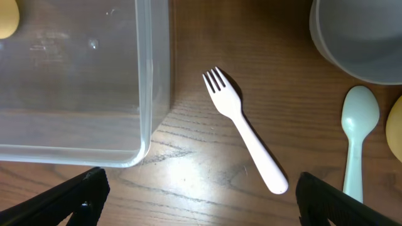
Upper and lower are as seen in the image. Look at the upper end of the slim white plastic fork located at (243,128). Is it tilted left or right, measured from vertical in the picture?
Left.
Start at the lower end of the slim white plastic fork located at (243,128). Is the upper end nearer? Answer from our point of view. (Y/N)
Y
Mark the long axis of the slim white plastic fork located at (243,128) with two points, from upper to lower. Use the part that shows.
(208,70) and (282,193)
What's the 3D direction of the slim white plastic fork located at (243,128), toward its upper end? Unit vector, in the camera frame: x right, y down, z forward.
[-0.53, -0.83, -0.15]
